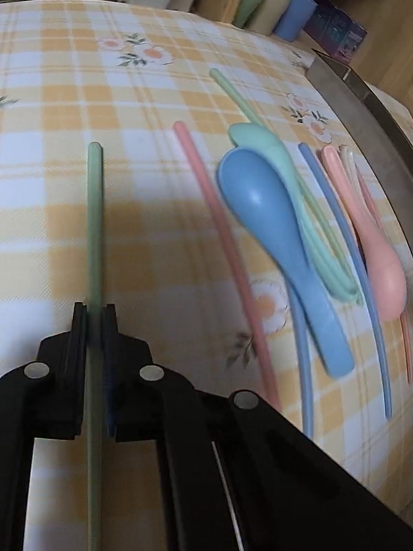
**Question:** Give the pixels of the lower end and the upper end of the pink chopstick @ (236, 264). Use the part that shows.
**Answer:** (275, 412) and (176, 121)

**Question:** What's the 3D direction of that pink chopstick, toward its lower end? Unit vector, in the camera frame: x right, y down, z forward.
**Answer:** [0.30, 0.93, -0.23]

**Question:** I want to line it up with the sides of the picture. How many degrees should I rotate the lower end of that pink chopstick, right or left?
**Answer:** turn it 19° left

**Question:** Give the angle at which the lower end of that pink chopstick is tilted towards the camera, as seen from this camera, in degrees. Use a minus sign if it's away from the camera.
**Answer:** 17

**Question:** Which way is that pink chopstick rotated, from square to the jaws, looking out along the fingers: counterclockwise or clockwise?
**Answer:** counterclockwise

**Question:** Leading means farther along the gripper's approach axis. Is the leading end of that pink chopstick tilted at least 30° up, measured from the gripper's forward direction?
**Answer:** yes

